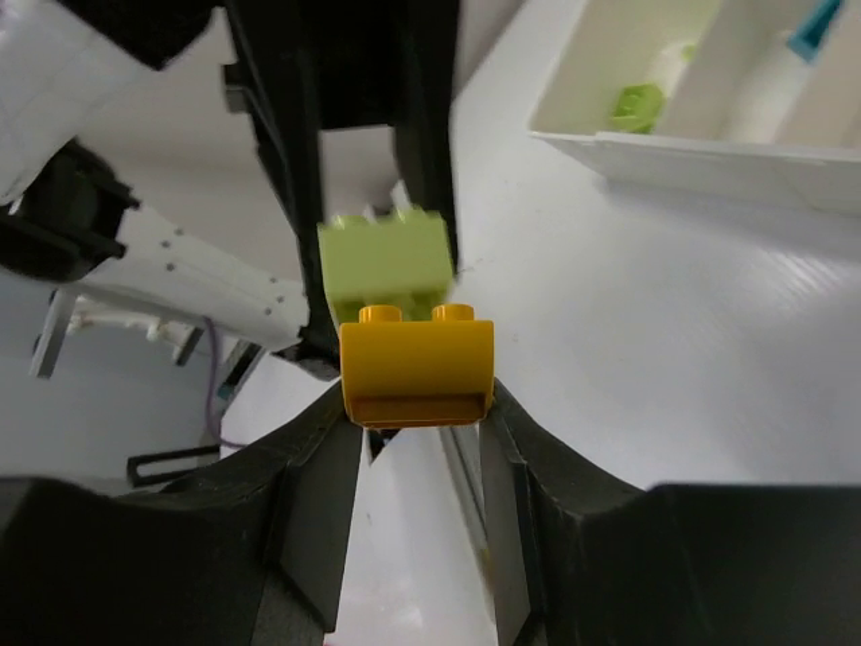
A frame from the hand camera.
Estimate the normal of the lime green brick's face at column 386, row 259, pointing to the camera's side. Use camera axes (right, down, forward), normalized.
[0.08, -0.28, -0.96]
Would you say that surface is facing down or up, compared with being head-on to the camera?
Up
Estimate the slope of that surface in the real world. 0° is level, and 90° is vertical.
57 degrees
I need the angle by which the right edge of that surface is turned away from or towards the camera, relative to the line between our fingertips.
Away by 6 degrees
